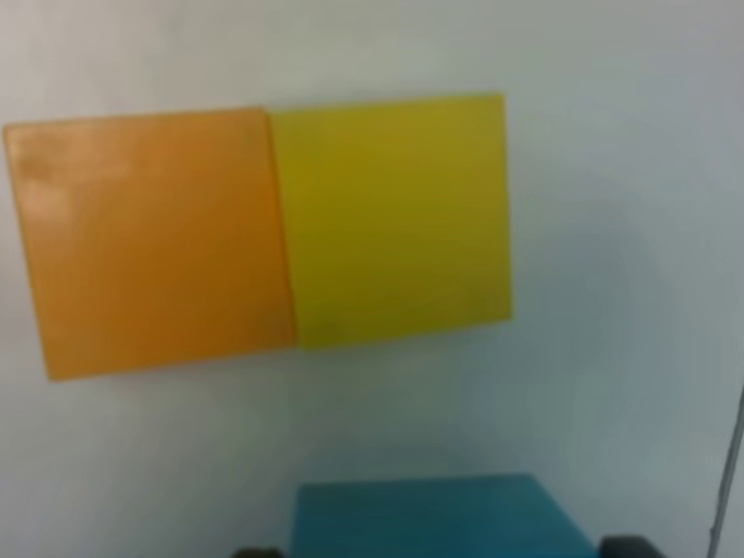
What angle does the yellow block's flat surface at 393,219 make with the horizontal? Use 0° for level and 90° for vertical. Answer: 2°
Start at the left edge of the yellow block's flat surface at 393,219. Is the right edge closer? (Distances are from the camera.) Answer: no
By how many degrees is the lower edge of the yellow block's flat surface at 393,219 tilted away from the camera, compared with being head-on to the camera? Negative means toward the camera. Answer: 3
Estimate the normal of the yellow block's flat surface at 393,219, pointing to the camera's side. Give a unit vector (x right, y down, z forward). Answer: (0.21, 0.12, -0.97)
